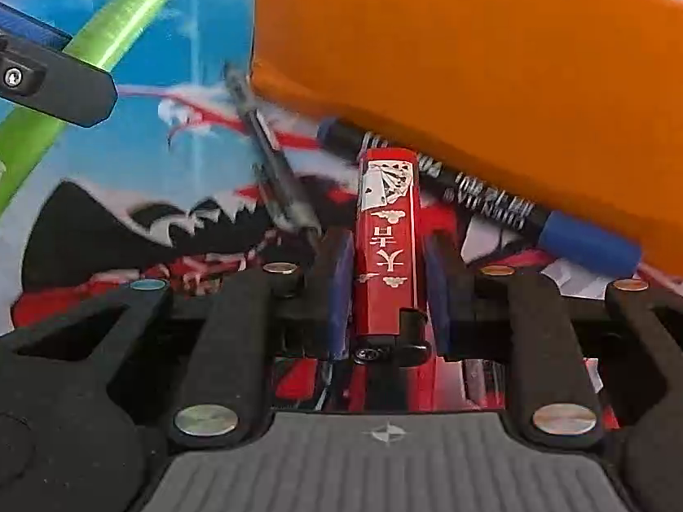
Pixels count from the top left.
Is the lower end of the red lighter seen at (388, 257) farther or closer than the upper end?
Closer

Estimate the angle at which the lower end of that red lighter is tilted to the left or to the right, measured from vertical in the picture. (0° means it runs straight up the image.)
0°

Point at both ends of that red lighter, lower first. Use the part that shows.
(388, 366) and (388, 148)

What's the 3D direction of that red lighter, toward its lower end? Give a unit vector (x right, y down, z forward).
(-0.06, 0.74, -0.67)

